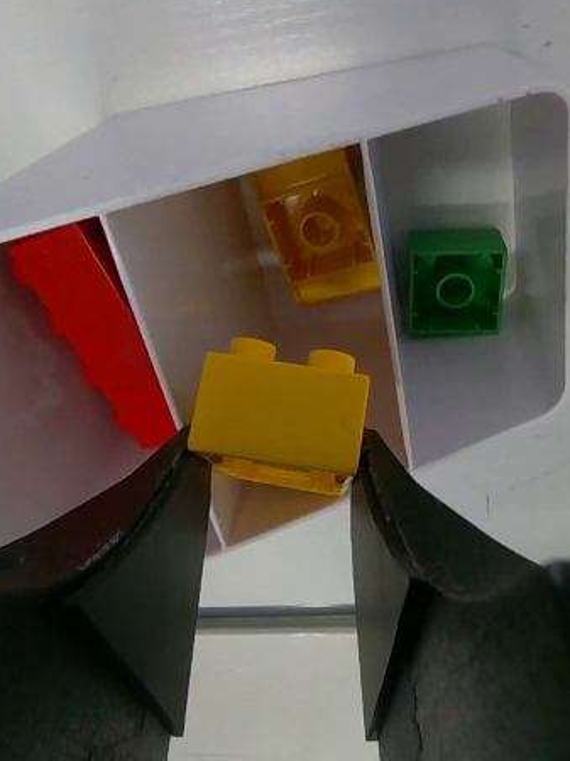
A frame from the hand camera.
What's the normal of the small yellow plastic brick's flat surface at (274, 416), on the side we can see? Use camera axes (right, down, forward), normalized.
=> [-0.04, -0.34, -0.94]
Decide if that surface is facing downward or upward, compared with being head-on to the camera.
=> up
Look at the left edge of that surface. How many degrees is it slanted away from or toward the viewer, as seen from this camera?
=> 3° away
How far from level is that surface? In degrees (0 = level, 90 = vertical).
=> 54°
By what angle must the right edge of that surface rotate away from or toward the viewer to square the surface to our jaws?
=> 0°
